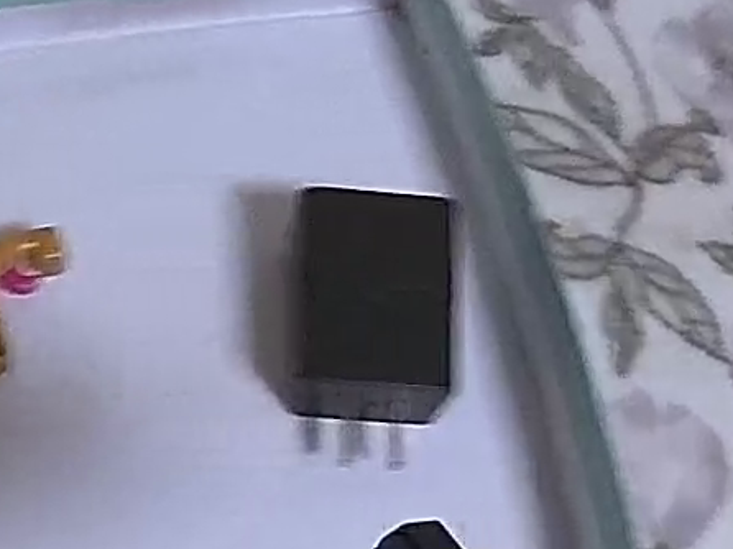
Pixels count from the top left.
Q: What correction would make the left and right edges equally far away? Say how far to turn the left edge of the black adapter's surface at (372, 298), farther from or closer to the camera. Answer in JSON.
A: {"turn": "farther", "degrees": 13}
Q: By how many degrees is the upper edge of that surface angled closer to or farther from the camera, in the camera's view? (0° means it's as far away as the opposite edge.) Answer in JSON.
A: {"direction": "farther", "degrees": 23}
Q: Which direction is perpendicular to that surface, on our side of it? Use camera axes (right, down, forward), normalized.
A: [0.20, -0.40, -0.89]
